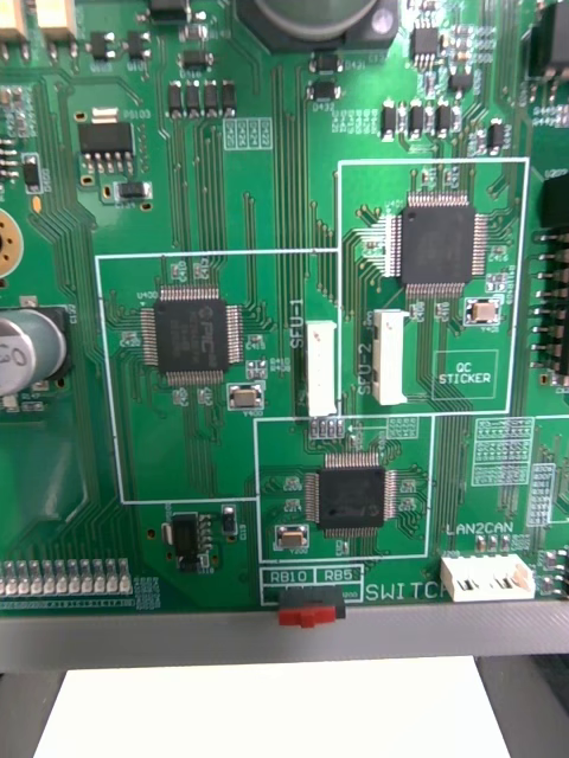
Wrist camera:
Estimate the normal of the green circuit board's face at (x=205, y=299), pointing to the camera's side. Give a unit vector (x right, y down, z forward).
x=0.03, y=0.22, z=-0.98
